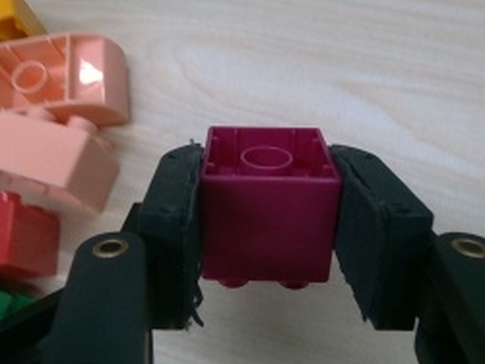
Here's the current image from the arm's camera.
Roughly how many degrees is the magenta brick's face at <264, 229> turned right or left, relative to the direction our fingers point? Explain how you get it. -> Normal (right, down, forward): (-0.03, 0.44, -0.90)
Fingers: (-0.03, -0.38, 0.93)
Result: 4° left
